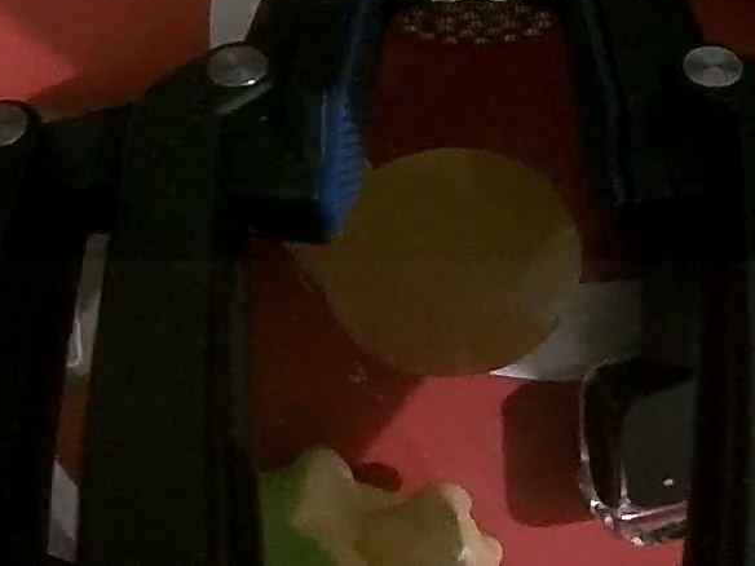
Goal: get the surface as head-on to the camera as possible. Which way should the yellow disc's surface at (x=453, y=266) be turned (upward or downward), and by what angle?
Turn it up by 15 degrees.
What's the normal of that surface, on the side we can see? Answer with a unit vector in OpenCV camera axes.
(0.07, 0.27, -0.96)
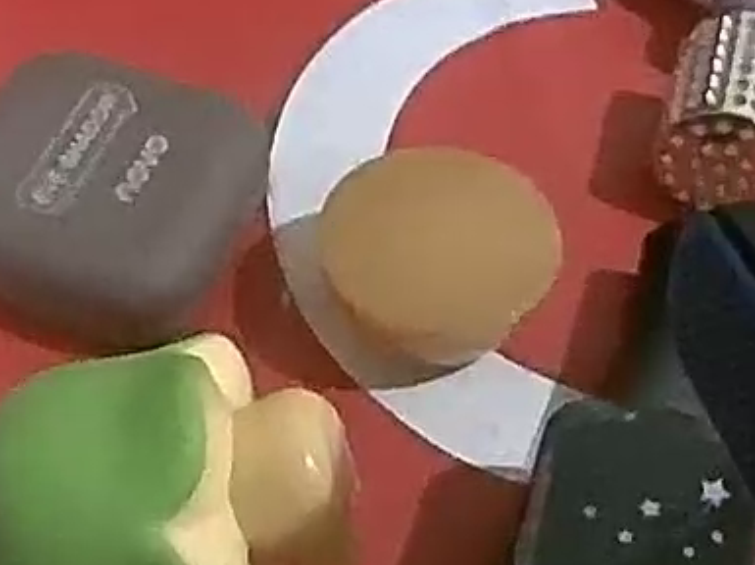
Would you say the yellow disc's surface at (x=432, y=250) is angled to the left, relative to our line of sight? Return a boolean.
False
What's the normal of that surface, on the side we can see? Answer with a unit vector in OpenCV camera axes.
(0.12, -0.57, -0.81)
